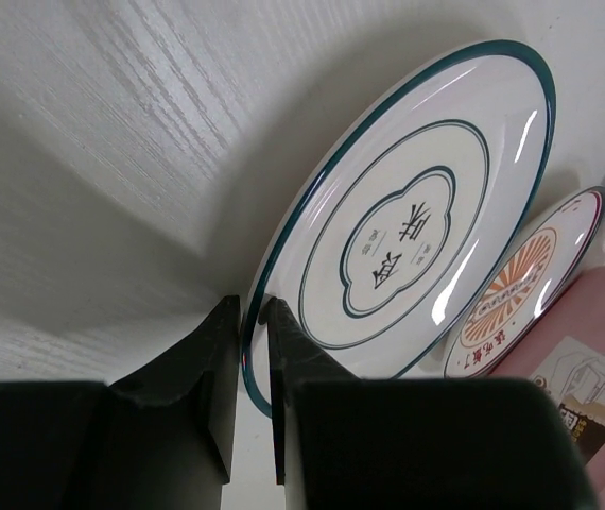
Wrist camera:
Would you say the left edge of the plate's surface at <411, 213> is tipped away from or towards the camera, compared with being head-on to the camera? towards
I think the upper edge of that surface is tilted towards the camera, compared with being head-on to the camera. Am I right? yes
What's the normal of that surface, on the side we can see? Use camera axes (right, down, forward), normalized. x=0.59, y=0.54, z=-0.60
